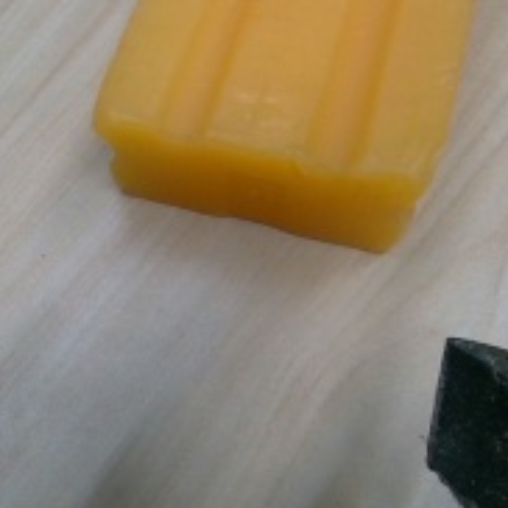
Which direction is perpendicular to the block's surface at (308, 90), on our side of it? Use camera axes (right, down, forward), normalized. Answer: (0.03, -0.40, -0.92)
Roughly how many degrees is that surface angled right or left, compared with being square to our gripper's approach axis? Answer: 8° left
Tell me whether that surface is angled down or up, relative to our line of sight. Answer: up
